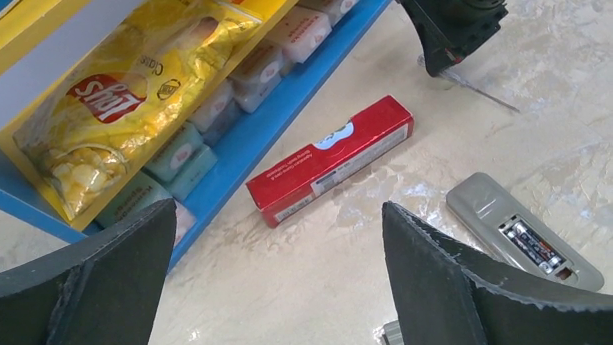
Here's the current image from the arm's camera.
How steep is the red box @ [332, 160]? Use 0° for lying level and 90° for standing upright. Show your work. Ends: right [407, 110]; left [258, 209]
Axis, left to right (right, down, forward): x=0.83, y=-0.55, z=0.05
Up: x=-0.26, y=-0.50, z=-0.83
Result: 1°
